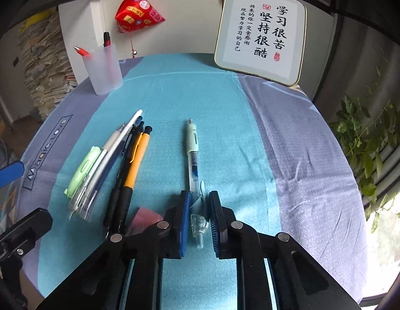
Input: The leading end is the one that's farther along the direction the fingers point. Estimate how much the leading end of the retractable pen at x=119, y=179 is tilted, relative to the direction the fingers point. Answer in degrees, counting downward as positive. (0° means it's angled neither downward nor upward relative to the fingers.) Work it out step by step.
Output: Ends: upper x=141, y=120; lower x=105, y=239
Axis, lower to upper (right, down, forward): x=0.03, y=-0.79, z=0.61
Fingers: x=-0.01, y=-0.25, z=0.97
Result: -38
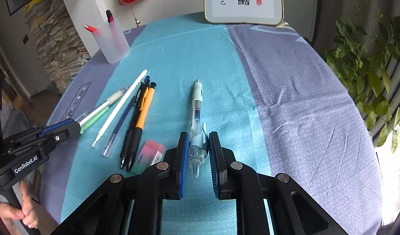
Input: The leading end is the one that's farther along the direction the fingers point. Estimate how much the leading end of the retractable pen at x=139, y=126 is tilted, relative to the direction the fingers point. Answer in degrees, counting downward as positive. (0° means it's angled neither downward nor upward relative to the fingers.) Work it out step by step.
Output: Ends: upper x=154, y=82; lower x=128, y=171
Axis, lower to upper (right, down, forward): x=0.03, y=-0.81, z=0.59
Fingers: x=-0.01, y=-0.38, z=0.92
Result: -31
